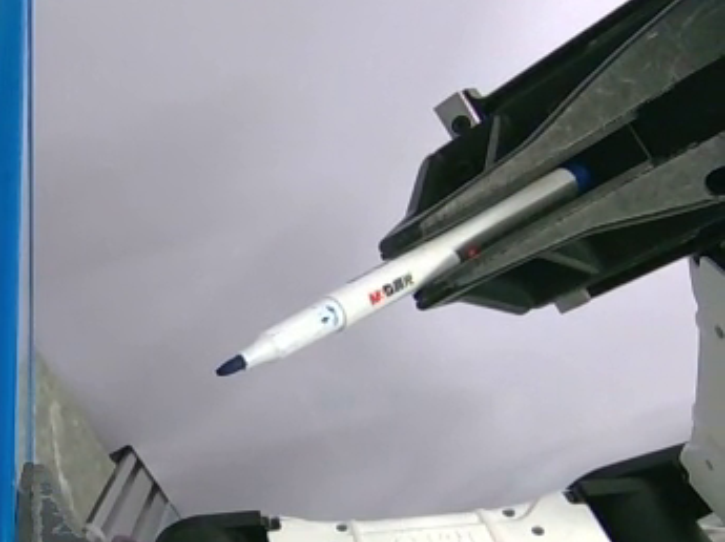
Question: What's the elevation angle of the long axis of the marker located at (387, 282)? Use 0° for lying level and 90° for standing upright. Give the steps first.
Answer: Ends: right (586, 170); left (219, 376)
Axis, left to right (right, down, forward): x=0.69, y=-0.39, z=0.61
Up: x=0.86, y=-0.51, z=-0.03
Result: 50 degrees

